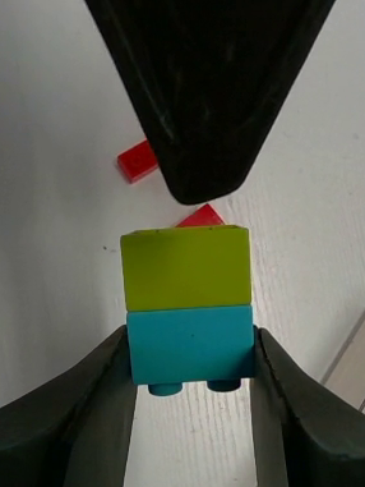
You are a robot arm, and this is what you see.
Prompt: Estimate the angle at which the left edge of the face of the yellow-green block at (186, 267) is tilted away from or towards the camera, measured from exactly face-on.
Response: away from the camera by 3 deg

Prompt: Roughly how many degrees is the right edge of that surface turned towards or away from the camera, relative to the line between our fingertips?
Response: away from the camera by 1 deg

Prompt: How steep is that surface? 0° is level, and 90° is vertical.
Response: 19 deg

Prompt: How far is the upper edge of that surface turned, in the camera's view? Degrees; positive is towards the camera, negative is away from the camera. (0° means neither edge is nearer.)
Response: 5

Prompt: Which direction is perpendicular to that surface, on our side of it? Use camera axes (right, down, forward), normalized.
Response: [-0.05, 0.04, -1.00]

